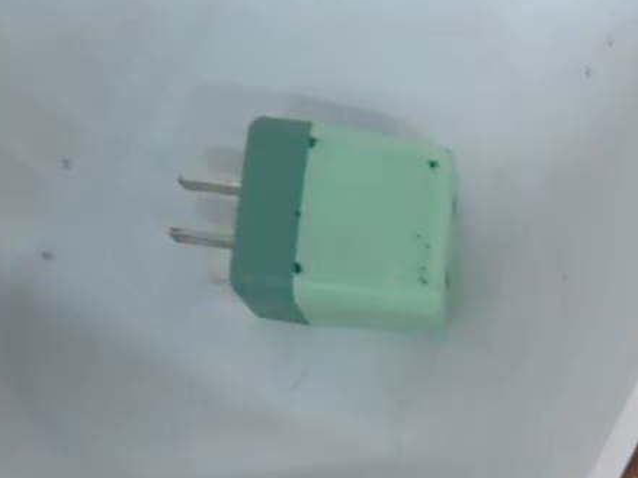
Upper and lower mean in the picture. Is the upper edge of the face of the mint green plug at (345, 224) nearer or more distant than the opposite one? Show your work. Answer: Normal (right, down, forward): x=-0.16, y=-0.34, z=-0.93
Result: More distant.
